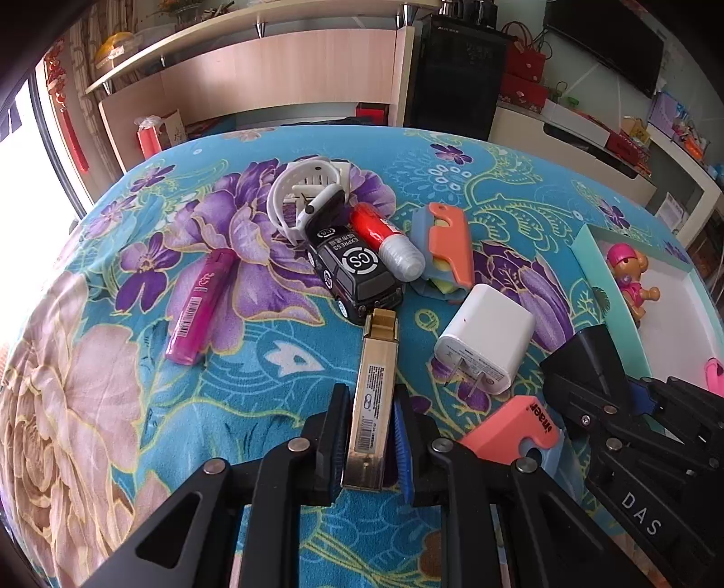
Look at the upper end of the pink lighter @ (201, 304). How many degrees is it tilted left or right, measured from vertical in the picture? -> Right by 22°
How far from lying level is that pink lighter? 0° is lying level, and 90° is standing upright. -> 0°
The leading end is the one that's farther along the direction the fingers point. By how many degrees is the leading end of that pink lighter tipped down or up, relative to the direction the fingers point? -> Up by 43°
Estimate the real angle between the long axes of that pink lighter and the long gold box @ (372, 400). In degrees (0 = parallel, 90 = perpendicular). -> 6°
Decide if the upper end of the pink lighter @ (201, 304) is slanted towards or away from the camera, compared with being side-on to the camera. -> Away
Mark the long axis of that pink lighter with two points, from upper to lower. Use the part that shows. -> (227, 247) and (179, 364)
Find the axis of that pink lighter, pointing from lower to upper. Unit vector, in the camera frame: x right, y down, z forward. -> [0.06, -0.80, 0.60]
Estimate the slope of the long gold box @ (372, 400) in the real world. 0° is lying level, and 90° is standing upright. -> 3°
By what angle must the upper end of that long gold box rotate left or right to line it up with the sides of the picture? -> Turn it left by 7°
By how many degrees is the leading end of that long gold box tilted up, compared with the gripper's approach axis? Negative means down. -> 39
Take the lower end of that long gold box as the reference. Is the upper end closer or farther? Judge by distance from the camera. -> Farther
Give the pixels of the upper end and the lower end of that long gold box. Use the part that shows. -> (384, 308) and (360, 490)
